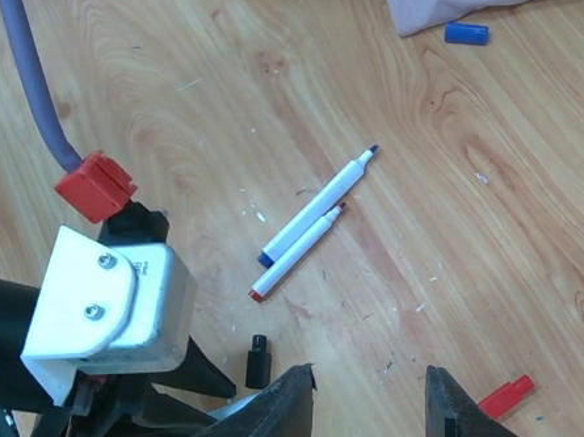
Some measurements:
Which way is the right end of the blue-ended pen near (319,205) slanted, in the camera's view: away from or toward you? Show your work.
Ends: right (378,147); left (260,263)
Axis, left to right (right, down, forward): (0.71, -0.70, 0.13)
Result: Away from me
